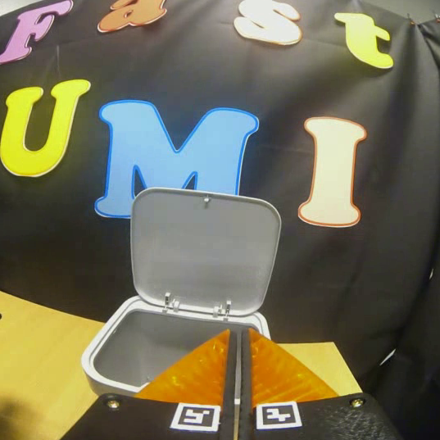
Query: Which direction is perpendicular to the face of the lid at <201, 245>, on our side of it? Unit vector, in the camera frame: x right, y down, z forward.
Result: (-0.06, 0.33, -0.94)
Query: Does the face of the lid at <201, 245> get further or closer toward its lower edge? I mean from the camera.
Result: further
